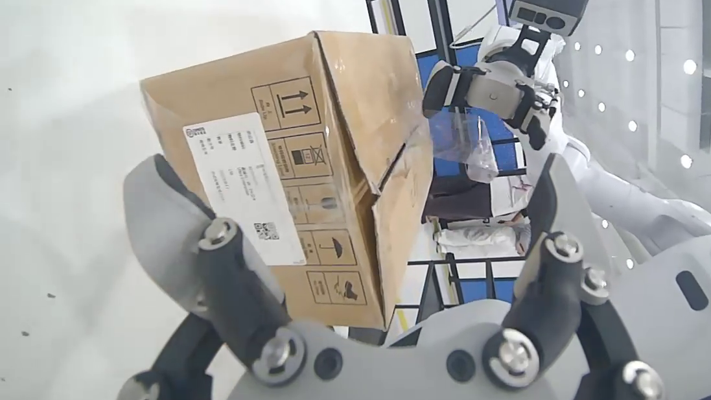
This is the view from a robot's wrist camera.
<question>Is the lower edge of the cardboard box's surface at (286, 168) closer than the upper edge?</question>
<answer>no</answer>
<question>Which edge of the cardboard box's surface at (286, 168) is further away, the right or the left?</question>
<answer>the left edge</answer>
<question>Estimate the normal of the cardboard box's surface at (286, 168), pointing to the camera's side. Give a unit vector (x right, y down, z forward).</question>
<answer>[-0.33, 0.44, -0.84]</answer>
